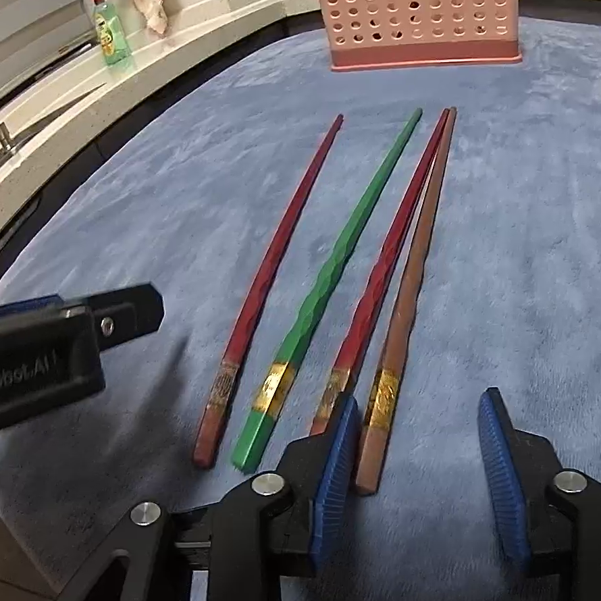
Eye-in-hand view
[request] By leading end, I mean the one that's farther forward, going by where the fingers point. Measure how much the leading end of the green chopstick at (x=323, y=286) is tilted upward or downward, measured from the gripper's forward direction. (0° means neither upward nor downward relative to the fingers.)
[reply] up by 35 degrees
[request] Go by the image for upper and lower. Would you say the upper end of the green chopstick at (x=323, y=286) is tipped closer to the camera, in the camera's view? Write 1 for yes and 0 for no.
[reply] 0
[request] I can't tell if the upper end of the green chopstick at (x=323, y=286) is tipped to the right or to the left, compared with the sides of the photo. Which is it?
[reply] right
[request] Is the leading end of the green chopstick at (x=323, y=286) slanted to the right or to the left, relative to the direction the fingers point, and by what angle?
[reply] right by 16 degrees
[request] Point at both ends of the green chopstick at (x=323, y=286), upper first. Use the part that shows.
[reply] (x=420, y=109) and (x=240, y=469)
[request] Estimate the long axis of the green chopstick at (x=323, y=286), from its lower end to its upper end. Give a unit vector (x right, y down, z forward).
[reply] (0.39, -0.74, 0.54)
